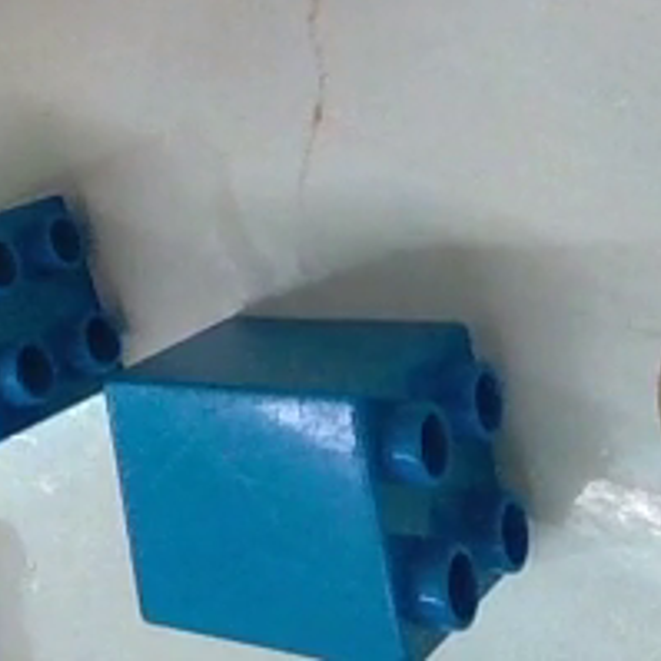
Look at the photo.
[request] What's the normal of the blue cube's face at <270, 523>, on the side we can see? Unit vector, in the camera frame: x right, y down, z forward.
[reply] x=-0.48, y=0.28, z=-0.83
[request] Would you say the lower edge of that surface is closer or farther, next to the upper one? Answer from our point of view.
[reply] farther
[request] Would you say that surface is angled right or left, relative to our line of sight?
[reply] left
